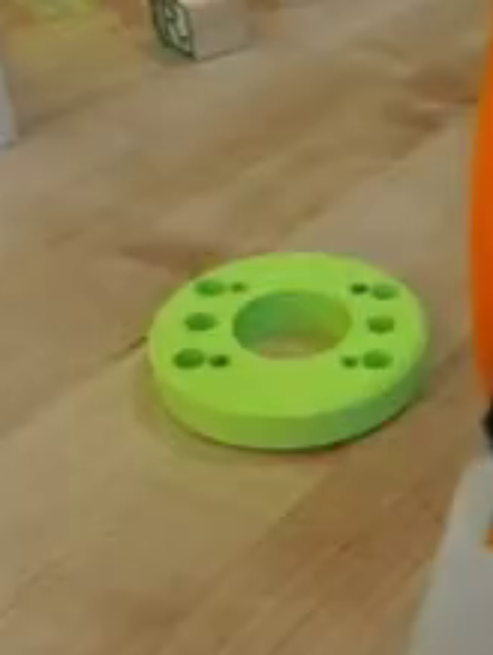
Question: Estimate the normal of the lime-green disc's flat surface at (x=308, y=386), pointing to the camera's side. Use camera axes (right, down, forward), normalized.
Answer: (-0.09, -0.76, -0.64)

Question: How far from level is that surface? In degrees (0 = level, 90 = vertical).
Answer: 1 degree

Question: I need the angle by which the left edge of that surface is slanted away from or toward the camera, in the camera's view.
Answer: away by 6 degrees

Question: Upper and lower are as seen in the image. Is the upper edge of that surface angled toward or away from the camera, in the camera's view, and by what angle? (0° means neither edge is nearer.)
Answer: away by 47 degrees

